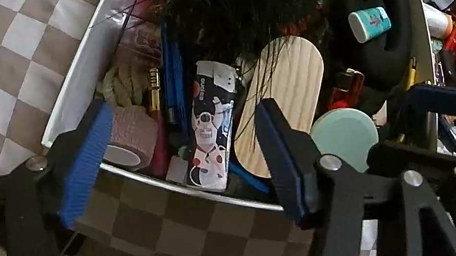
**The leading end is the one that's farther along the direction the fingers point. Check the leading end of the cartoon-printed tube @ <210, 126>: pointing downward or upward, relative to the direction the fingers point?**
Upward

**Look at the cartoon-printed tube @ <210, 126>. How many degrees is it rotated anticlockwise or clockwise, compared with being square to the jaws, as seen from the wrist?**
6 degrees clockwise

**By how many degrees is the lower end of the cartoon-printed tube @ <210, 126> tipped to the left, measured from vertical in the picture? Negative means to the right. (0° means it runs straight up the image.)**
6

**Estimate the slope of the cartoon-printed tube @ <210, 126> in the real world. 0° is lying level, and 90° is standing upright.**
13 degrees

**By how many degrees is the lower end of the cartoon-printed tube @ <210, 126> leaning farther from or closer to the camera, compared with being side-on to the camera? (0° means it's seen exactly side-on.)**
6 degrees farther from the camera

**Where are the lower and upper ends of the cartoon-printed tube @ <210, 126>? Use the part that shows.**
<203, 190> and <216, 61>

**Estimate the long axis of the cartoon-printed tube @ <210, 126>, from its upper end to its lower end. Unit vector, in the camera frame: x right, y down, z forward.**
[-0.08, 0.99, 0.11]

